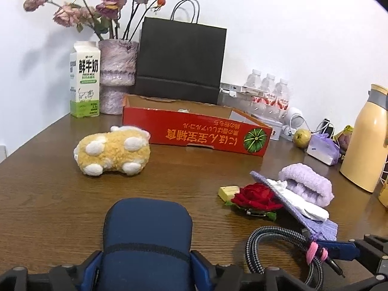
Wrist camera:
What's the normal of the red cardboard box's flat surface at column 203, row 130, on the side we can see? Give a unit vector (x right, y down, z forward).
x=0.24, y=0.37, z=-0.90
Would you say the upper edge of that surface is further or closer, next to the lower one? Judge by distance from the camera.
closer
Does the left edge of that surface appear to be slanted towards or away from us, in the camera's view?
towards us
